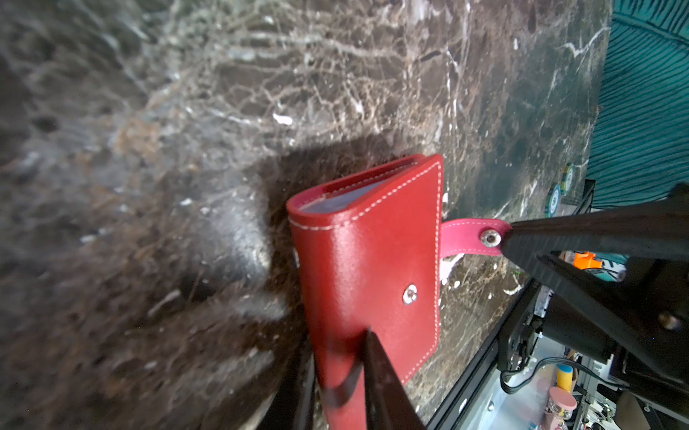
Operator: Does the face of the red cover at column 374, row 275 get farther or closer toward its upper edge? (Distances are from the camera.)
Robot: closer
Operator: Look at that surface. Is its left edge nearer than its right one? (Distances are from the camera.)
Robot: yes
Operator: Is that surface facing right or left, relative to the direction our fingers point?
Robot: right
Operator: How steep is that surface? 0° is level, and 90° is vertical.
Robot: 5 deg
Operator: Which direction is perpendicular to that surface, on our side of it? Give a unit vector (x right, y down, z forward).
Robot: x=0.67, y=0.24, z=-0.71
